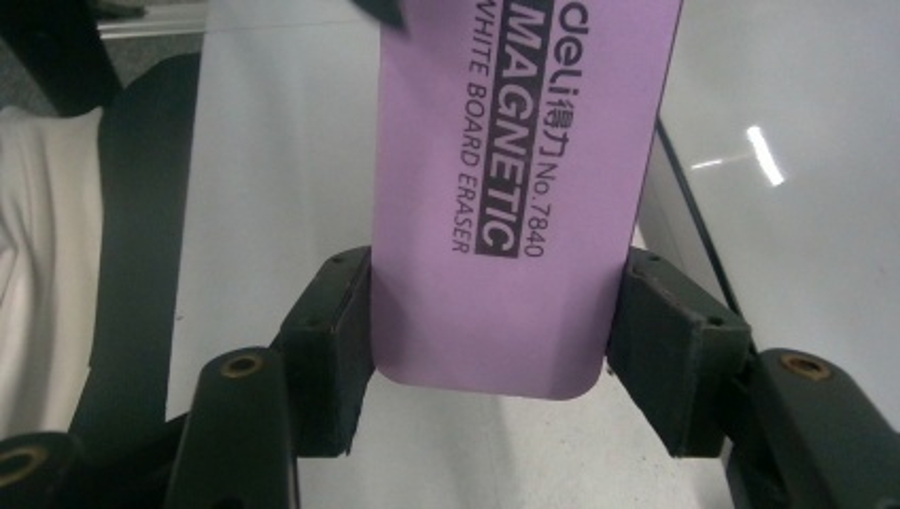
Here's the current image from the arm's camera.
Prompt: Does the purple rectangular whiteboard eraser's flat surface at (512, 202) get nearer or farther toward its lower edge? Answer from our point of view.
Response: Farther.

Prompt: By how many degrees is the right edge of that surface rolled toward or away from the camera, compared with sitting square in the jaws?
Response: Toward by 3°.

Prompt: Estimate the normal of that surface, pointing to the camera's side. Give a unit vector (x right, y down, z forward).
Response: x=-0.05, y=0.29, z=-0.96

